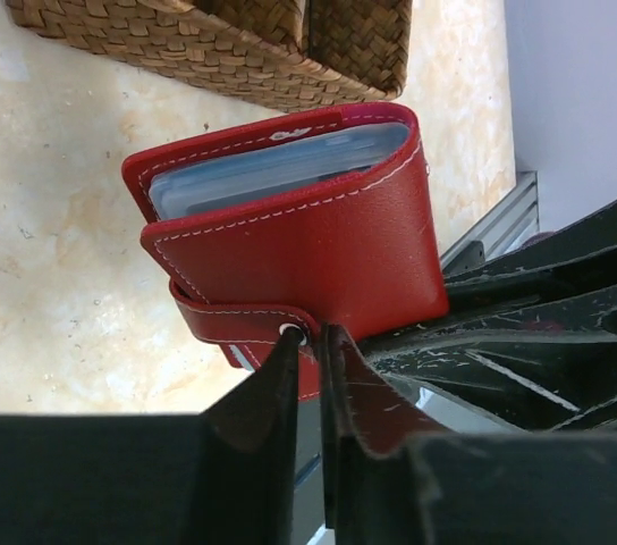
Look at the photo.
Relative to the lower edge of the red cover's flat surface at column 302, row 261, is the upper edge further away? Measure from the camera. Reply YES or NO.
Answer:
NO
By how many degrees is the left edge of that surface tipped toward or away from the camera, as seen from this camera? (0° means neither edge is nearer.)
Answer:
8 degrees toward the camera
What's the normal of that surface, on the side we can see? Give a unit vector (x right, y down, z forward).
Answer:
(0.10, 0.77, -0.64)
